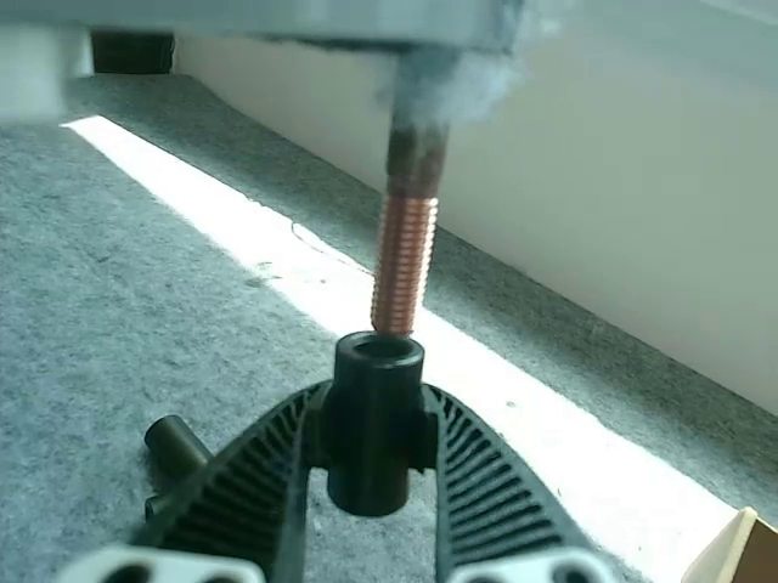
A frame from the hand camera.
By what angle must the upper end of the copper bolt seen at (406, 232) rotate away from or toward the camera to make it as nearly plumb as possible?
Turn it toward the camera by 1 degree.

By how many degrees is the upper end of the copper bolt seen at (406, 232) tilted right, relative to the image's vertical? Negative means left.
8

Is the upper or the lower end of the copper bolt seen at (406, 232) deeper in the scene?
Lower.

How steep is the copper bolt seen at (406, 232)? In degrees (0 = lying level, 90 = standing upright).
81 degrees.

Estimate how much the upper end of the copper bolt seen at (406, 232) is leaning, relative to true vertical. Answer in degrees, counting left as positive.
9

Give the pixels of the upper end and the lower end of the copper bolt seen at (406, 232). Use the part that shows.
(421, 125) and (393, 333)

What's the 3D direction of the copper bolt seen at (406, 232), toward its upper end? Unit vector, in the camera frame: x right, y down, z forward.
x=0.11, y=-0.86, z=-0.50

